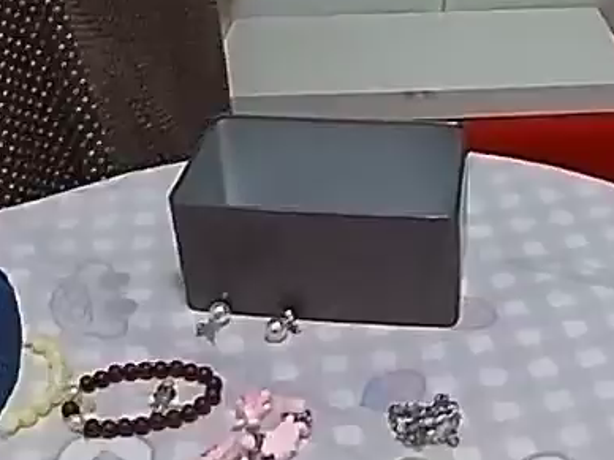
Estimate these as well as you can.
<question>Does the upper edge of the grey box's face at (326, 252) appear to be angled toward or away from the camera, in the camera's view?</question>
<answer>Toward</answer>
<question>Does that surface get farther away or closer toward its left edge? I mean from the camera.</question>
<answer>Farther away</answer>
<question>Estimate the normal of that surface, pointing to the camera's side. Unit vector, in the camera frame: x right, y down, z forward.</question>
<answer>[-0.21, 0.56, -0.80]</answer>
